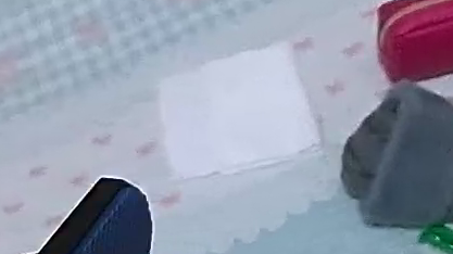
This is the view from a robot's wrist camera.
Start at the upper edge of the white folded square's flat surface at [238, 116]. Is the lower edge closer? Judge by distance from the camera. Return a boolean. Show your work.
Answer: Normal (right, down, forward): x=-0.20, y=-0.48, z=-0.85
Result: true
